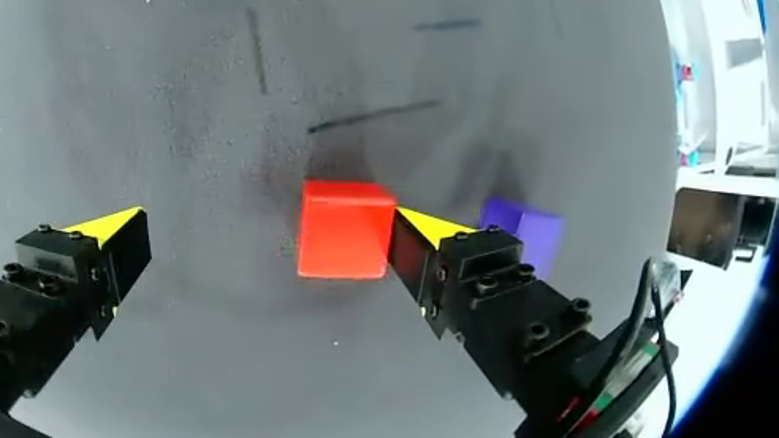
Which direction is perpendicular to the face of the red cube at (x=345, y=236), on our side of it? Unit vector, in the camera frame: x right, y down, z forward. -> [0.30, 0.28, -0.91]
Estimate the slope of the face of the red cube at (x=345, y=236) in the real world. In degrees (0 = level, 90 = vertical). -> 2°
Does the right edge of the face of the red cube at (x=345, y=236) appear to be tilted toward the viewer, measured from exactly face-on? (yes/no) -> no
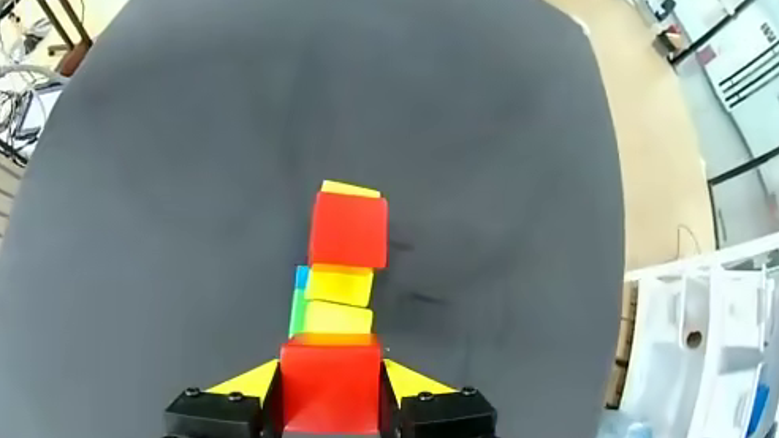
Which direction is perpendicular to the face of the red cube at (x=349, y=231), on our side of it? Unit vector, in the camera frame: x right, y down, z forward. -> [0.26, -0.26, -0.93]
